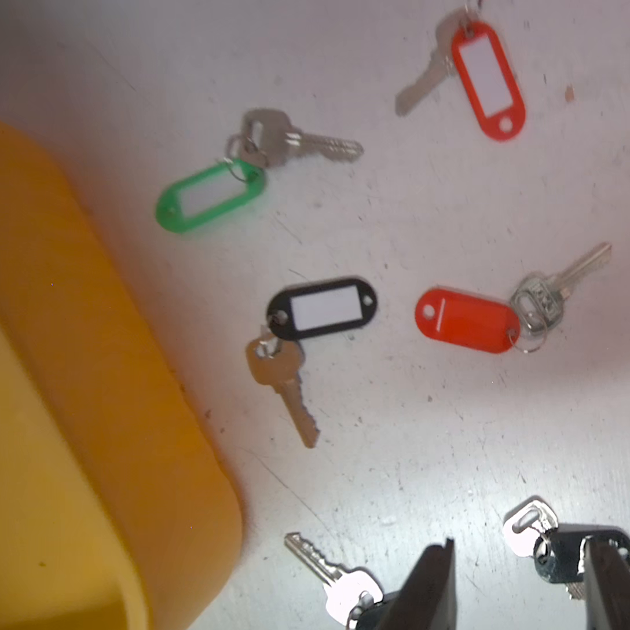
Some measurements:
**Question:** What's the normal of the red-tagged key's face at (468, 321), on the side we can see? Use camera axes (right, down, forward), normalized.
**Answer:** (-0.45, 0.01, -0.89)

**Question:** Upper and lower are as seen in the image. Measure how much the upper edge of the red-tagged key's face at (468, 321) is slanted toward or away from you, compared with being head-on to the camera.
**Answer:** 1° toward.

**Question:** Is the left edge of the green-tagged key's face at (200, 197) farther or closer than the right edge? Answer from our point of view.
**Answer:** Farther.

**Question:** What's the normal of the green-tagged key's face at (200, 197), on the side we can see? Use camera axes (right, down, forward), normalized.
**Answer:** (-0.44, -0.04, -0.90)

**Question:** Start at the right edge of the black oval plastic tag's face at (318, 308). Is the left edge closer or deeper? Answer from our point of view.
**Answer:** Deeper.

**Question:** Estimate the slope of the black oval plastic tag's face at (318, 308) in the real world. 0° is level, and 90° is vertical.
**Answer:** 3°.

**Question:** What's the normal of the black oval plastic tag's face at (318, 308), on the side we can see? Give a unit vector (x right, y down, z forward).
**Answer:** (-0.42, -0.05, -0.91)

